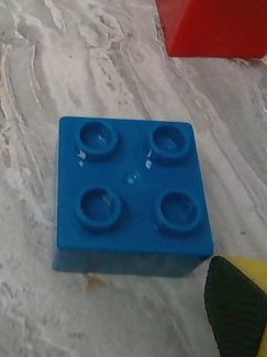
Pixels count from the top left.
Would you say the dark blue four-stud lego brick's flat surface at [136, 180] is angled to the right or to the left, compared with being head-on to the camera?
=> Right.
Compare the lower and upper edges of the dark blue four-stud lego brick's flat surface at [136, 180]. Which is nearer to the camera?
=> Lower.
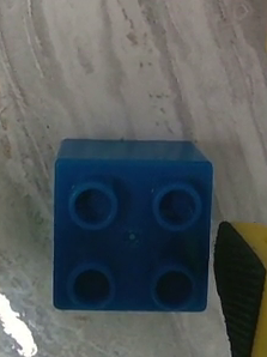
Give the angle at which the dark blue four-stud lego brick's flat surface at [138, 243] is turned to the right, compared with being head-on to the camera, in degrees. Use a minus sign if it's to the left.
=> 5
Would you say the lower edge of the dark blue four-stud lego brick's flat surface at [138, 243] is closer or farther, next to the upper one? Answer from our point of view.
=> Farther.
